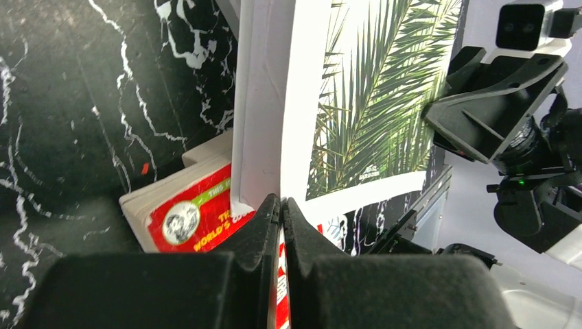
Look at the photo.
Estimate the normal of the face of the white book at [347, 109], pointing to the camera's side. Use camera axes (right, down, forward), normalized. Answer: [0.66, 0.28, -0.70]
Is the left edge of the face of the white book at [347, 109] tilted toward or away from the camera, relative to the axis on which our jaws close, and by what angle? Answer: Toward by 40°.
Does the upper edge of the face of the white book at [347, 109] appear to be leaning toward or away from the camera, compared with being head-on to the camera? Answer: Toward.
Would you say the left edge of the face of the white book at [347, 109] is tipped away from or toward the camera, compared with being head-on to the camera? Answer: Toward.
